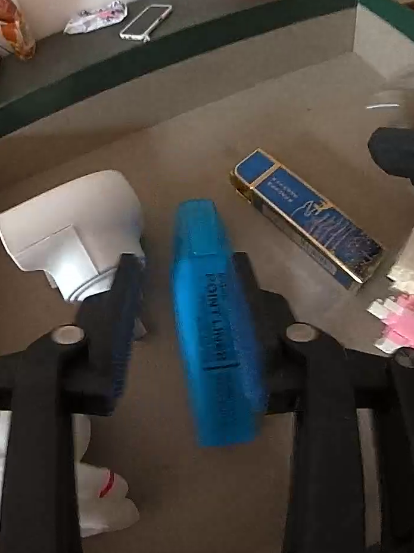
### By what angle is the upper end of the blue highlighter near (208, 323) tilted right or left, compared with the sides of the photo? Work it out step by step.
Ends: upper (192, 200); lower (224, 445)
Result: left by 7 degrees

